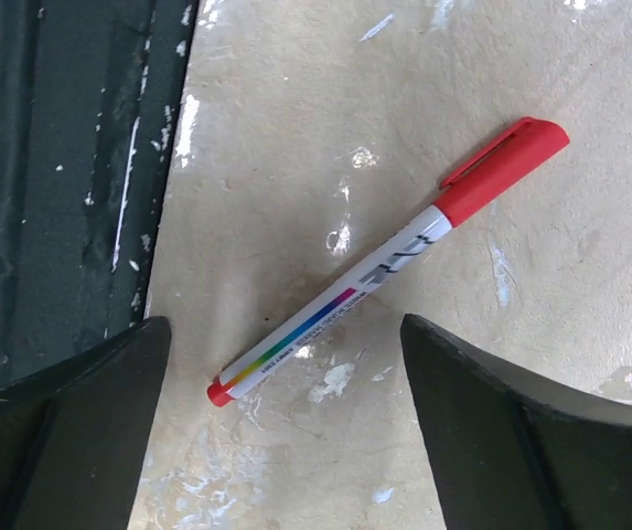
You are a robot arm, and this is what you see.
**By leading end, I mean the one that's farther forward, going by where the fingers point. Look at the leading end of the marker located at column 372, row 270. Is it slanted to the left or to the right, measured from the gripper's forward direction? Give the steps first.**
Ends: right column 555, row 121; left column 211, row 400
Axis, left to right (right, down, forward): [0.76, -0.64, -0.10]
Fingers: [-0.04, -0.76, 0.65]
Result: to the right

